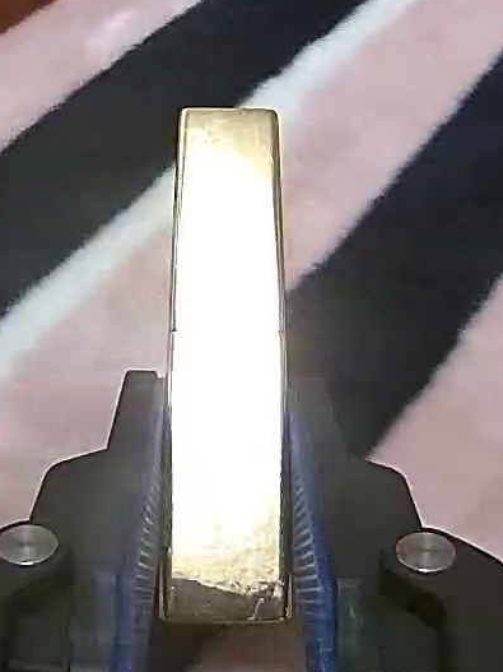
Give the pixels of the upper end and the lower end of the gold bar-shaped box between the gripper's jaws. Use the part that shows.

231,108 and 220,624

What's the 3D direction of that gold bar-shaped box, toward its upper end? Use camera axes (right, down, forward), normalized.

(0.01, -0.93, 0.37)

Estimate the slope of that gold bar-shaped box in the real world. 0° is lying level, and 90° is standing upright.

4°

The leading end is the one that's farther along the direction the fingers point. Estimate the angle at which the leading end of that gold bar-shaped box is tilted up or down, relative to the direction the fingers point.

44° up

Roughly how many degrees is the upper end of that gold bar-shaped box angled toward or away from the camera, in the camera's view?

22° away

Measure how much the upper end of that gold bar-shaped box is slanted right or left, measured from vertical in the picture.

1° right

